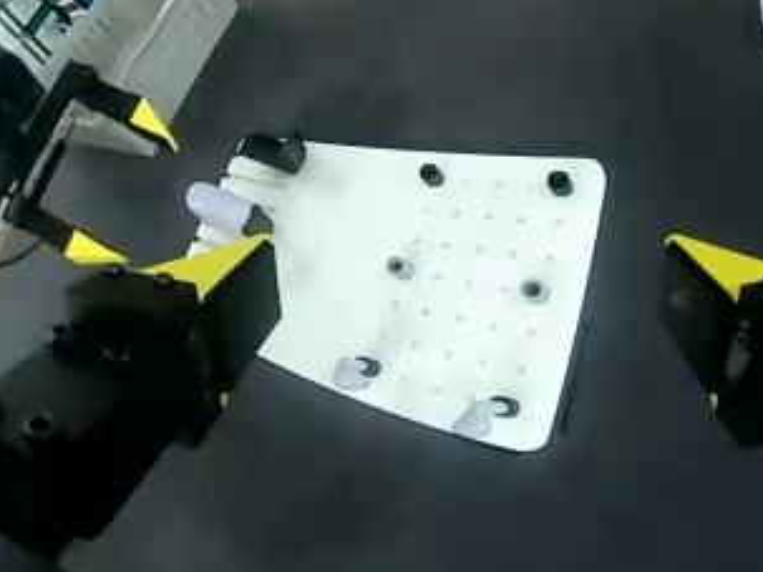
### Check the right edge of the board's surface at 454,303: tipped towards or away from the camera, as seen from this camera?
Towards.

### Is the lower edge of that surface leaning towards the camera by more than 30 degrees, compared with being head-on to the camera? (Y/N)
N

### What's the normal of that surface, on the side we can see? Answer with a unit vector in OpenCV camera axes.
(-0.51, -0.30, -0.81)

